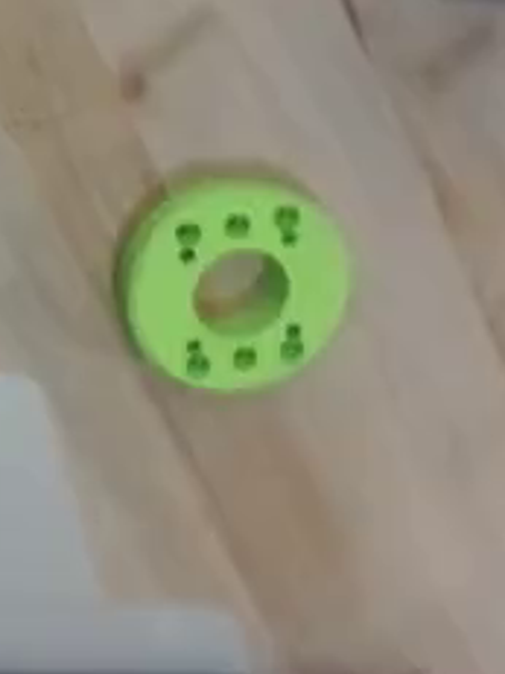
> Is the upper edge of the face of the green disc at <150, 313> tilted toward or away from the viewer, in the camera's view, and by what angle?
23° toward
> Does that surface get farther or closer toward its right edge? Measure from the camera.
farther
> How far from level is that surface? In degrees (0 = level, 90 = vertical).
1°
